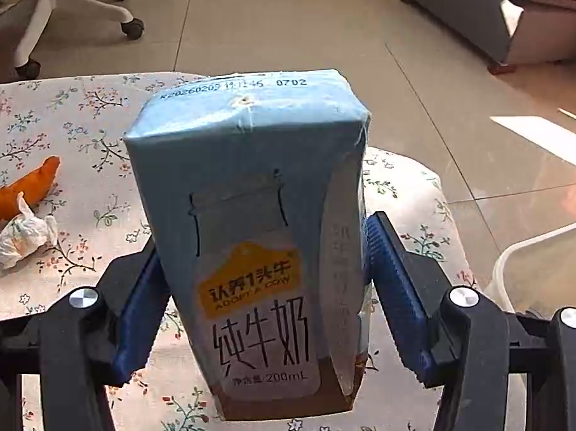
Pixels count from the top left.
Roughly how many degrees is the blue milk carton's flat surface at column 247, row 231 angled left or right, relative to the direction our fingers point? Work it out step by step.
Normal (right, down, forward): [0.11, 0.46, -0.88]
Fingers: [-0.04, -0.48, 0.88]
Result: Right by 4°

